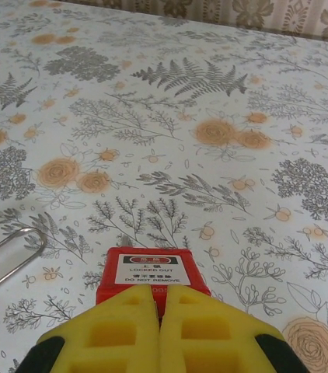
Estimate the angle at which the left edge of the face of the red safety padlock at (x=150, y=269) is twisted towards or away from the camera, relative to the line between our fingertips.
Towards the camera by 7°.

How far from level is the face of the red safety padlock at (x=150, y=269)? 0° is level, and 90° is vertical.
41°.

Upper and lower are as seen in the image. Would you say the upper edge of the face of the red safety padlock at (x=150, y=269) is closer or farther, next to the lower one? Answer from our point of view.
Farther.

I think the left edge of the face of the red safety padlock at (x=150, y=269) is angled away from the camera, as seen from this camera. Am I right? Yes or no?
No.

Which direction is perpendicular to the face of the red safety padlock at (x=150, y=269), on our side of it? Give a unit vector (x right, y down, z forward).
(0.11, -0.98, -0.16)

